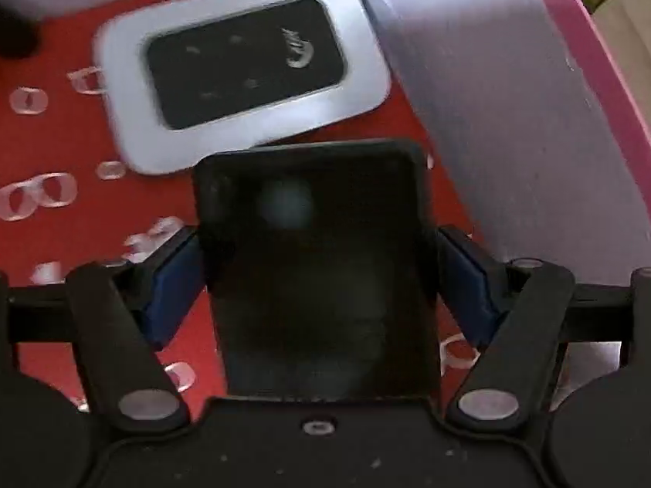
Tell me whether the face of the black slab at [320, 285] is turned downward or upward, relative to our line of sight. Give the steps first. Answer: Normal (right, down, forward): (-0.04, 0.14, -0.99)
Result: down
